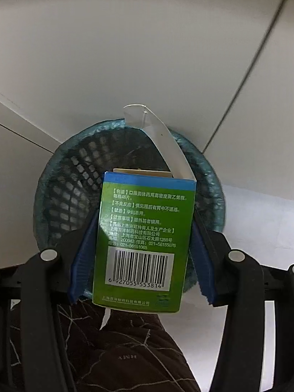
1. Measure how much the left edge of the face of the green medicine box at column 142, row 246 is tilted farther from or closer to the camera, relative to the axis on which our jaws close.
3° farther
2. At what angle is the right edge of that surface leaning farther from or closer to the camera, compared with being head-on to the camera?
3° closer
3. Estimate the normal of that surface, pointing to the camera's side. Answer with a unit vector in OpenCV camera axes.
(-0.03, -0.01, -1.00)
